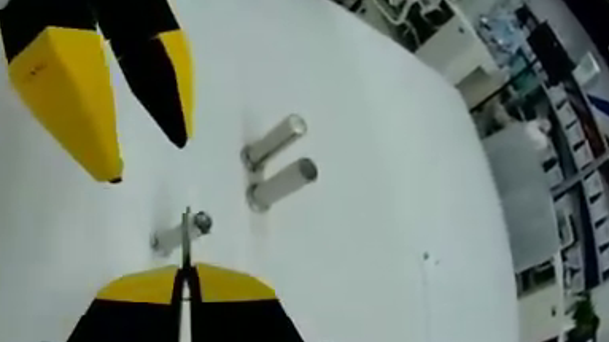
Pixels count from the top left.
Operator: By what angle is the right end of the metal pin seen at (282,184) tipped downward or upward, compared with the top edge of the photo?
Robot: up by 30 deg
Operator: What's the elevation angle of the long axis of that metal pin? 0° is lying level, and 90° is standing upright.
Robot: 89 deg
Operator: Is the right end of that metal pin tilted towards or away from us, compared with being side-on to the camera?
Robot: towards
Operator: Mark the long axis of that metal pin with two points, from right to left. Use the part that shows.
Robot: (315,164) and (249,203)
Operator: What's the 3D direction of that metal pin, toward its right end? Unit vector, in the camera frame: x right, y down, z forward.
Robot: x=0.67, y=-0.40, z=-0.63
